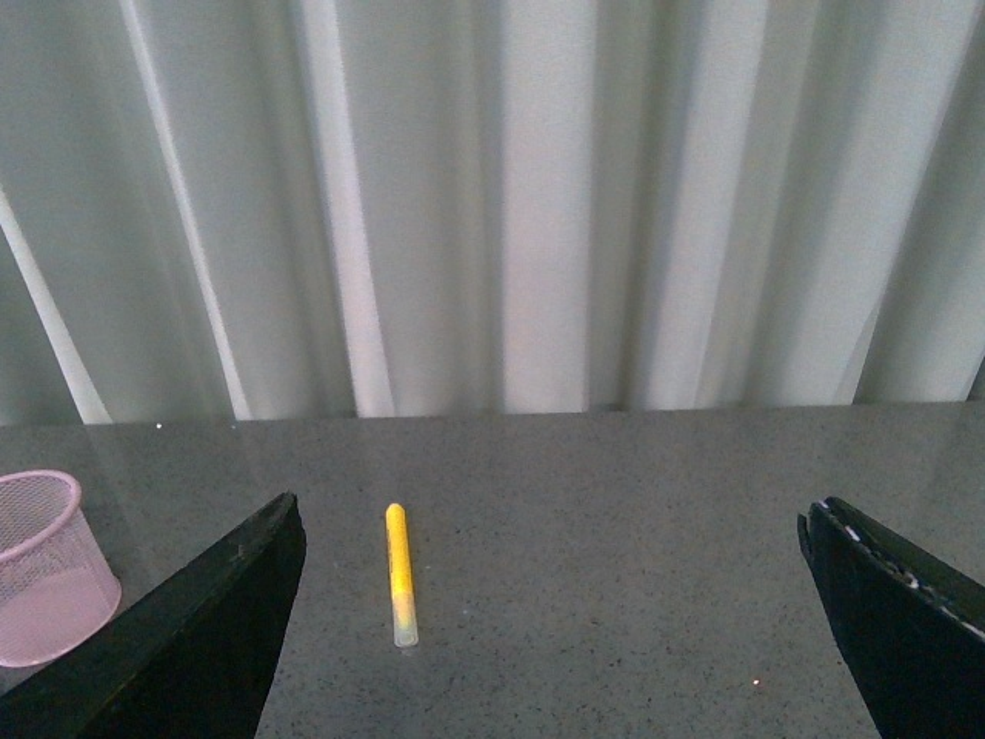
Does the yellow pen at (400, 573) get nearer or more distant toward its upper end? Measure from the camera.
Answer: More distant.
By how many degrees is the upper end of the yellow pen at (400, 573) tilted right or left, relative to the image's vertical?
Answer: 5 deg left.
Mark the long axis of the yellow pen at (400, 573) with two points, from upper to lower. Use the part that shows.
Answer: (394, 503) and (407, 646)
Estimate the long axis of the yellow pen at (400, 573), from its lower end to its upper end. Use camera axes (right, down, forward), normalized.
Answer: x=-0.19, y=-0.51, z=0.84
